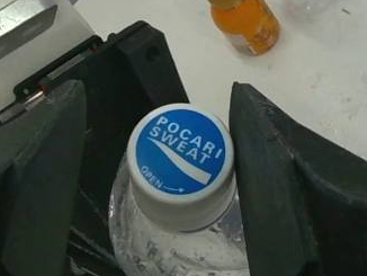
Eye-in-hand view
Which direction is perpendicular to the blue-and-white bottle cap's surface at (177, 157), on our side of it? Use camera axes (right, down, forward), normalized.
(-0.09, -0.32, -0.94)

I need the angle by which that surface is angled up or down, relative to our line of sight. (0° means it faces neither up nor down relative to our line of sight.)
16° up

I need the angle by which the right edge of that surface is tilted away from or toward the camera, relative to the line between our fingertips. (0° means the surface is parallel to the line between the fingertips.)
7° toward the camera

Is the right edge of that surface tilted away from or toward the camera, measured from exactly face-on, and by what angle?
6° toward the camera

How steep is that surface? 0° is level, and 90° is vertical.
22°

